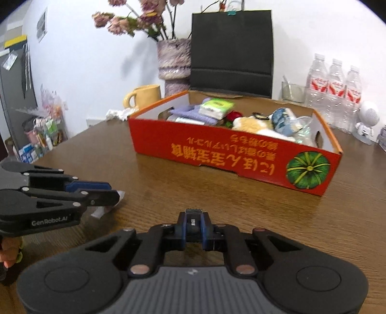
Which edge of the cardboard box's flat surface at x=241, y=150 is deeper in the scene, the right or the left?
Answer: Left
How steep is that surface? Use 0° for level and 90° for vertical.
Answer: 87°
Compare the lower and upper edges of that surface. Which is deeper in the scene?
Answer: Lower
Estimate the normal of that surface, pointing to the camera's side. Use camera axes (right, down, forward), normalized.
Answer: (-0.43, 0.52, -0.74)
